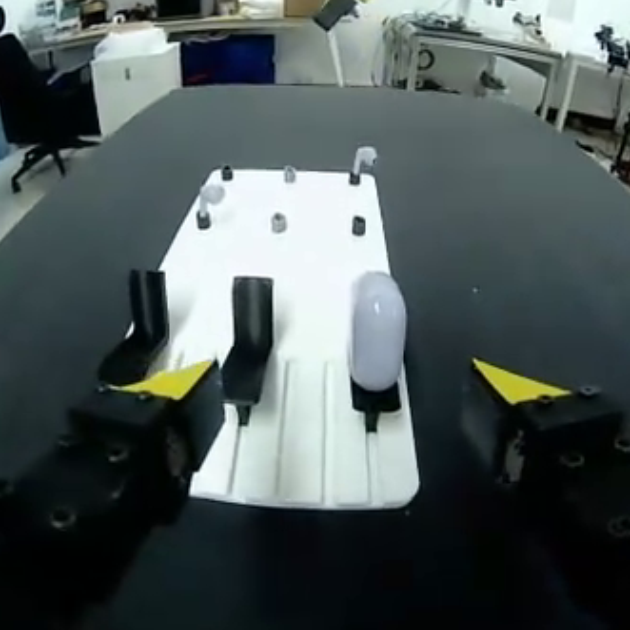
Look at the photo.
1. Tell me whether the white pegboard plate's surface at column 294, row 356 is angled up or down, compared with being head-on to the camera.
up
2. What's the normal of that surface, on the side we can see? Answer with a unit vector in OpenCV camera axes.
x=0.02, y=-0.68, z=-0.73
